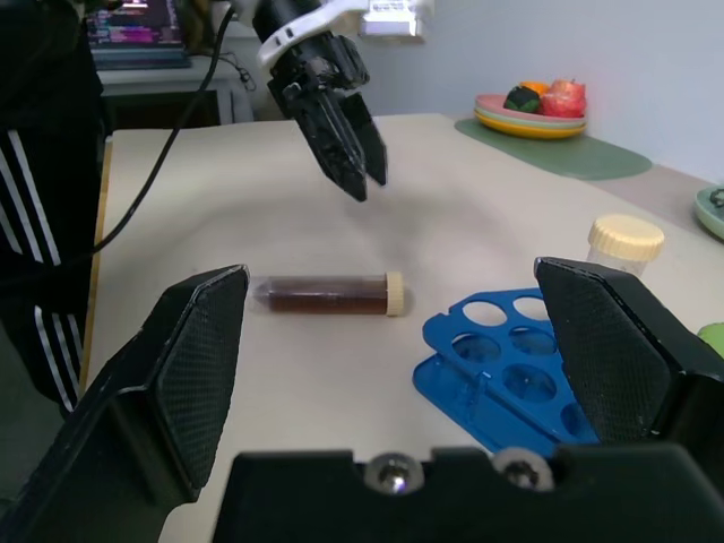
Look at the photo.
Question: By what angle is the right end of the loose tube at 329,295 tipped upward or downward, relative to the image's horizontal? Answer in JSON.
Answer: {"direction": "up", "degrees": 1}

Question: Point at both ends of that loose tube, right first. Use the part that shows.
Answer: 404,294 and 252,296

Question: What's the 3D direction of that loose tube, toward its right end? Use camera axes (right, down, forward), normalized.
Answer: x=1.00, y=-0.01, z=0.06

